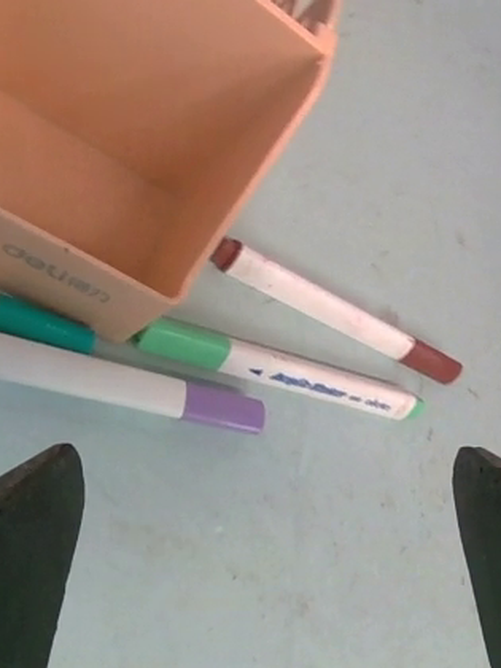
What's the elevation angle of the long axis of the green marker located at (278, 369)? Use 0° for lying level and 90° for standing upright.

0°.

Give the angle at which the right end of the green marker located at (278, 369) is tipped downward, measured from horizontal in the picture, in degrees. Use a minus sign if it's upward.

16

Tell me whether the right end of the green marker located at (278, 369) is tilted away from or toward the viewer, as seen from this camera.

Away from the viewer.

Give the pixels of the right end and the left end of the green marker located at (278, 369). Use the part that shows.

(422, 411) and (136, 328)

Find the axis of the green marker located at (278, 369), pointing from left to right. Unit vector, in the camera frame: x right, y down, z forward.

(0.84, 0.26, 0.47)

